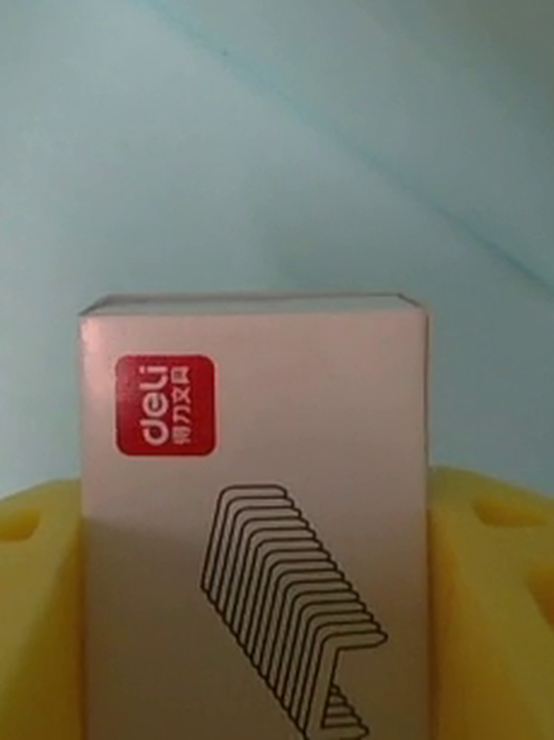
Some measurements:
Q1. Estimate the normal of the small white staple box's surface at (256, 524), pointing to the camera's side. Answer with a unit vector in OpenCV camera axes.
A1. x=0.02, y=0.19, z=-0.98

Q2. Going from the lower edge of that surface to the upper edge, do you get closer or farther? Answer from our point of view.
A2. Closer.

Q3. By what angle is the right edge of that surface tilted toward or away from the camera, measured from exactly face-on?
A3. 0 deg.

